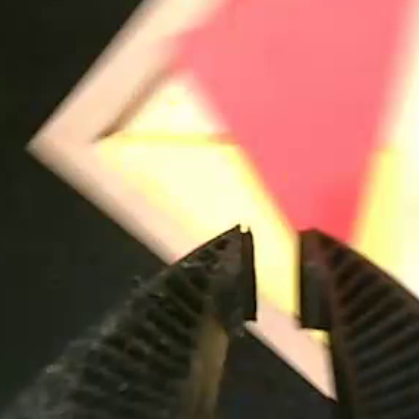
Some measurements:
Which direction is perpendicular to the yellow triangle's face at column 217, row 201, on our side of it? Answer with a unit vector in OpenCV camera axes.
[-0.14, 0.41, -0.90]
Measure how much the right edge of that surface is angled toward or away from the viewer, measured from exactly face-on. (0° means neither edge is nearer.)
8° toward
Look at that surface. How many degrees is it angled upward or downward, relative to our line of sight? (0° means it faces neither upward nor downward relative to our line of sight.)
24° down
